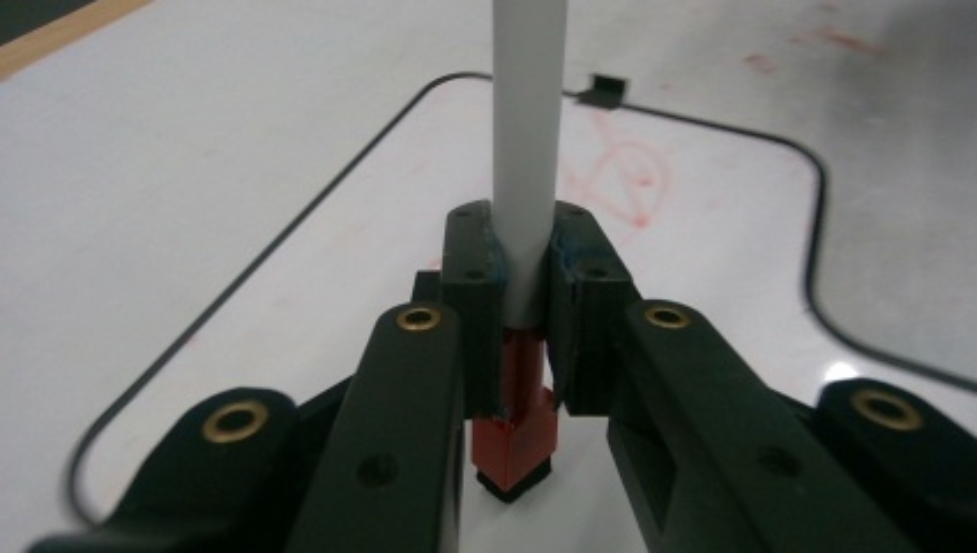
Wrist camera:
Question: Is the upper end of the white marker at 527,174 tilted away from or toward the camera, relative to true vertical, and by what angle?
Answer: 26° away from the camera

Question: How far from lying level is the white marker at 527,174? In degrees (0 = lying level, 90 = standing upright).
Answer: 64°

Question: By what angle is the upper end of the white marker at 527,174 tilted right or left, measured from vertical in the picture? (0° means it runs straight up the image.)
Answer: 1° right

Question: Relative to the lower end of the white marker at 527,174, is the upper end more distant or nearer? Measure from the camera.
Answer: nearer

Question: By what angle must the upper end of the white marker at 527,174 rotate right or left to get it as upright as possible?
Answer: turn it 2° left

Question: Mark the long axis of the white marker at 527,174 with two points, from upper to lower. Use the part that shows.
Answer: 529,0 and 525,328

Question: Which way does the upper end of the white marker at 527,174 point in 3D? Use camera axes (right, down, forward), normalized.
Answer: (-0.02, -0.90, -0.43)

